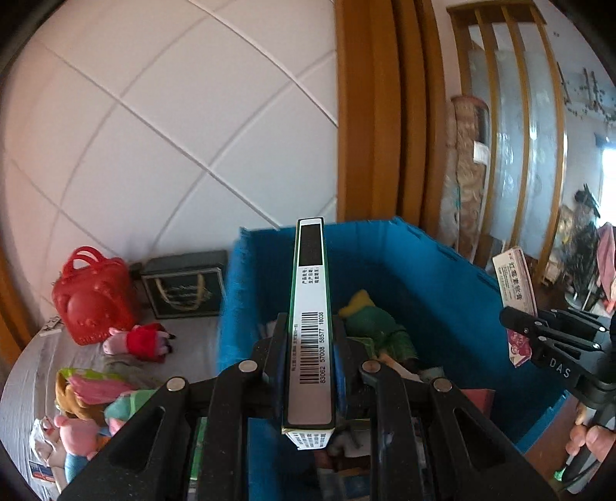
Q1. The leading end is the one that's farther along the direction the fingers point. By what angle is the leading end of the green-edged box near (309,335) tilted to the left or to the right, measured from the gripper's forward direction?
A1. 2° to the right

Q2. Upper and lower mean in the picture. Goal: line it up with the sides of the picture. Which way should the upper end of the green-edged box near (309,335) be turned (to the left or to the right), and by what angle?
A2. turn it 1° to the left

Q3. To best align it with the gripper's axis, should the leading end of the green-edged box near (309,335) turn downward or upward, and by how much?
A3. turn it 22° downward

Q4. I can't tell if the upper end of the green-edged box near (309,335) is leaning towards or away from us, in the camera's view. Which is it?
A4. away from us

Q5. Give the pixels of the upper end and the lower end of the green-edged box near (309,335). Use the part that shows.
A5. (312,217) and (306,450)

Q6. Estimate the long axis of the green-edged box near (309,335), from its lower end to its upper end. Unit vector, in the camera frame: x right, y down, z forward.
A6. x=0.02, y=-0.59, z=0.81

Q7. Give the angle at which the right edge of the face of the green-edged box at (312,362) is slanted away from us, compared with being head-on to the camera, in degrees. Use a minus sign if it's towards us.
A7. -3

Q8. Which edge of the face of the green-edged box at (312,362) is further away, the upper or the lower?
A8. the upper edge

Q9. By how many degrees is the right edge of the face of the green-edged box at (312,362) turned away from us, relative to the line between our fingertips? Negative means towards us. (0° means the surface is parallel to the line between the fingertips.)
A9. -5

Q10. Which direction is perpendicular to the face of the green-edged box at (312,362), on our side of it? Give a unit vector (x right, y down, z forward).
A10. x=-0.07, y=-0.82, z=-0.56

